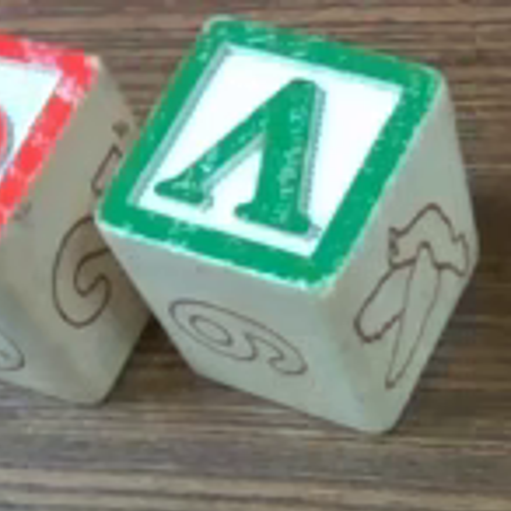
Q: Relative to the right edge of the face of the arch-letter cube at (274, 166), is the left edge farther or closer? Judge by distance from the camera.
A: farther
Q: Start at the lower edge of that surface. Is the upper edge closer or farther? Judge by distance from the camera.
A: farther
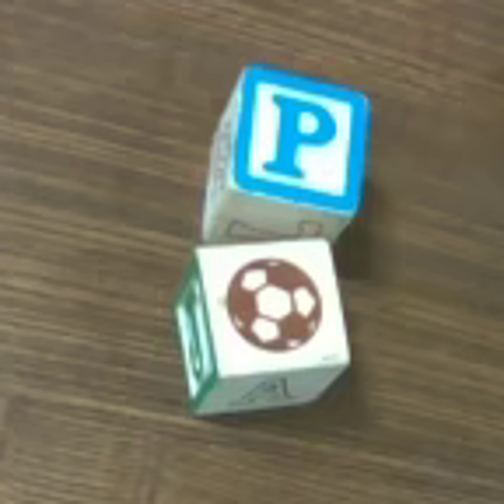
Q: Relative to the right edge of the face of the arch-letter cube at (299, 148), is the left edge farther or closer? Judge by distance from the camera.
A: closer
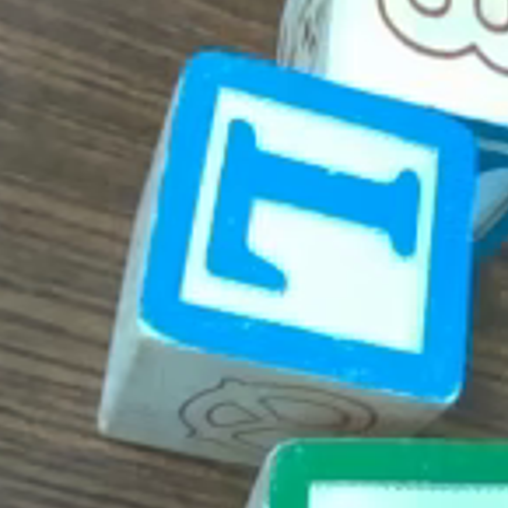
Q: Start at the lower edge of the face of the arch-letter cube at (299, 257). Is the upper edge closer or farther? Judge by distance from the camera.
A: farther
